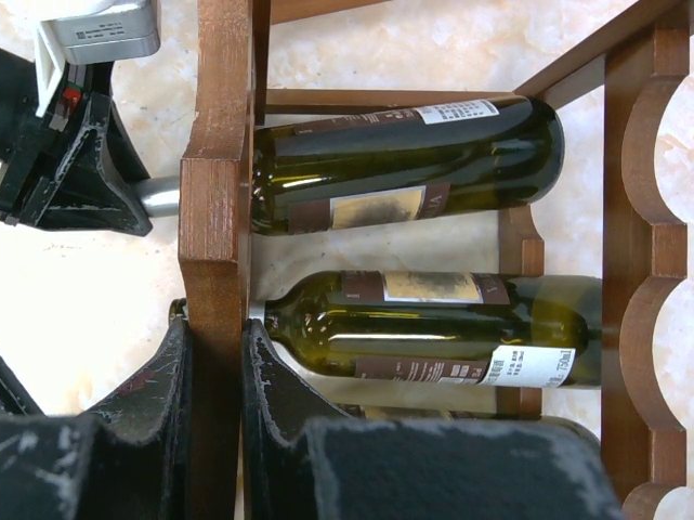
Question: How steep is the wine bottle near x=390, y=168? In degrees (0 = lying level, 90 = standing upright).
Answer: 2°

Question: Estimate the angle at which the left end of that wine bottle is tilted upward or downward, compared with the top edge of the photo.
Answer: 8° down

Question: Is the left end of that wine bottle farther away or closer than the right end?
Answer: closer

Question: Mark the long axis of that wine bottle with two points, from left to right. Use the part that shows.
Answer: x=248, y=187 and x=563, y=145

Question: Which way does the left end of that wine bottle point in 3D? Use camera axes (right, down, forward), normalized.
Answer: (-0.96, 0.14, -0.23)

